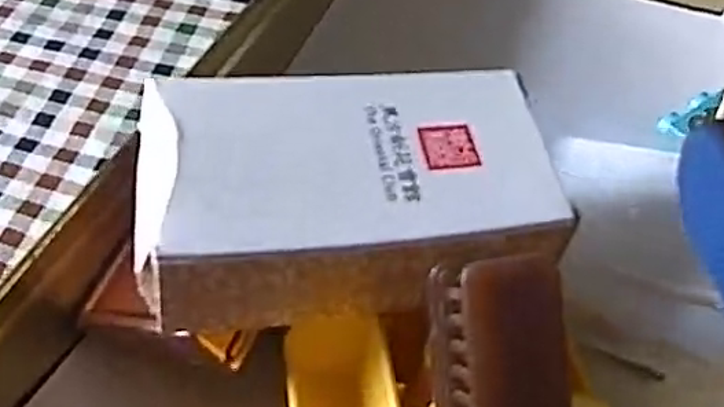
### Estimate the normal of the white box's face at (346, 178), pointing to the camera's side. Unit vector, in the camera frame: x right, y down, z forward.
x=0.15, y=-0.52, z=-0.84

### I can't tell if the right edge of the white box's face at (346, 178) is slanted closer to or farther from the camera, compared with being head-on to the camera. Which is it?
farther from the camera

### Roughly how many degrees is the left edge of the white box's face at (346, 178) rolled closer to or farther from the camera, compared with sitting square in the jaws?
closer to the camera by 6°

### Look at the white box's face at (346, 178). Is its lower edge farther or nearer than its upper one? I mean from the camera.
nearer

